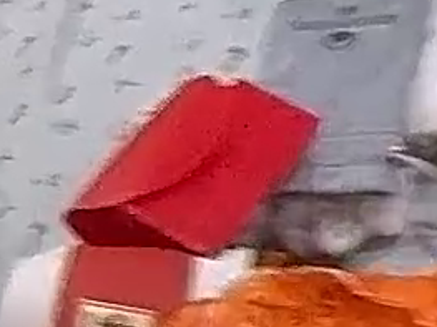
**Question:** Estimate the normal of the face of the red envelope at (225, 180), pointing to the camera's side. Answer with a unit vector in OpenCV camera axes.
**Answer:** x=0.14, y=-0.71, z=-0.69

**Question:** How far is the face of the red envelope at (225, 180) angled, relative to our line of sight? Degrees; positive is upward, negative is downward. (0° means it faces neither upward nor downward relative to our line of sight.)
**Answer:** 45

